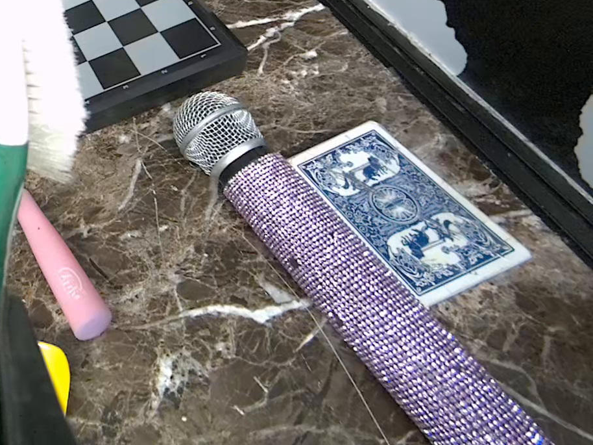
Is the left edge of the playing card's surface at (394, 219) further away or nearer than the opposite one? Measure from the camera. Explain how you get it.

Normal (right, down, forward): x=0.22, y=-0.38, z=-0.90
Result: Nearer

